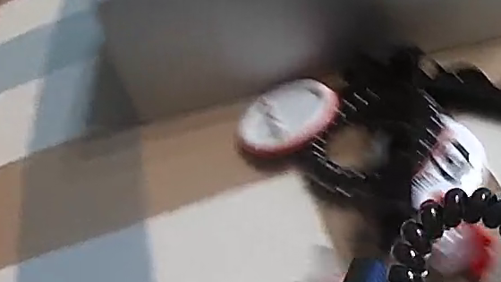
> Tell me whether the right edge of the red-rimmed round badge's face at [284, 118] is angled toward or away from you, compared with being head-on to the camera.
toward me
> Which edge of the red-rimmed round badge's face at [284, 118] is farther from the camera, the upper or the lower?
the upper edge
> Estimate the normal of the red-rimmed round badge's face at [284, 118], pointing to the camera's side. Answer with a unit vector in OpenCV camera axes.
(-0.41, -0.73, -0.55)
